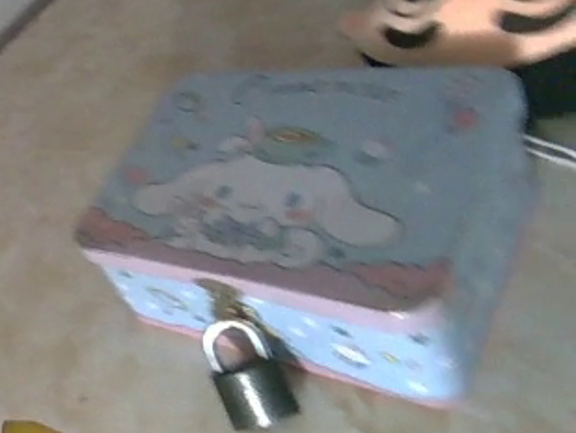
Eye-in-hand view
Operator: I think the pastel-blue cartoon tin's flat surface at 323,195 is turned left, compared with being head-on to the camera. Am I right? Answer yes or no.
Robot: Yes
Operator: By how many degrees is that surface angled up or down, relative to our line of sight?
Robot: 41 degrees up
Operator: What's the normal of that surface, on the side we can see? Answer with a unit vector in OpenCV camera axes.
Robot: (-0.29, -0.62, -0.73)
